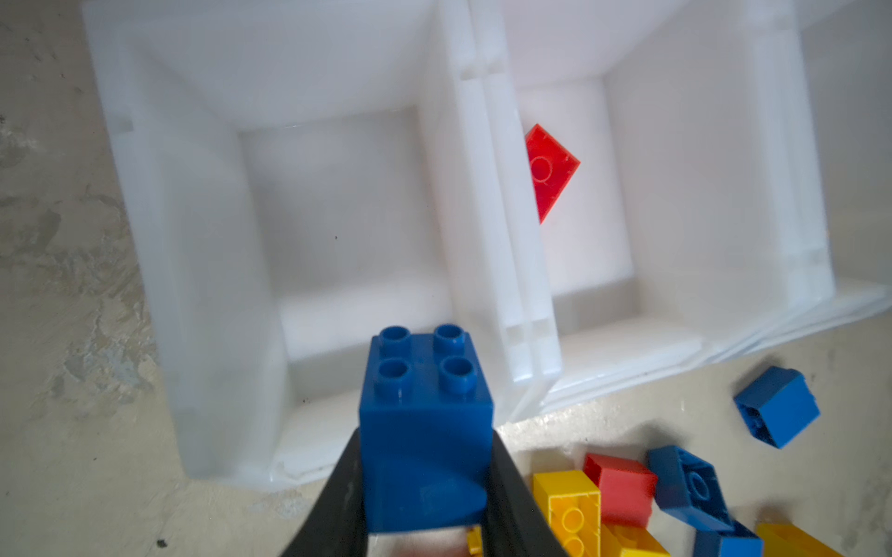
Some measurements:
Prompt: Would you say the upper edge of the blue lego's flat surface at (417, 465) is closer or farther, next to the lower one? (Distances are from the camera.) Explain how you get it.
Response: Normal (right, down, forward): x=0.05, y=0.25, z=-0.97
Result: closer

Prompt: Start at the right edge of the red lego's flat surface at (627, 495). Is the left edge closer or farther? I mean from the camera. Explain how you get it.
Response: Normal (right, down, forward): x=0.16, y=0.06, z=-0.99
Result: closer

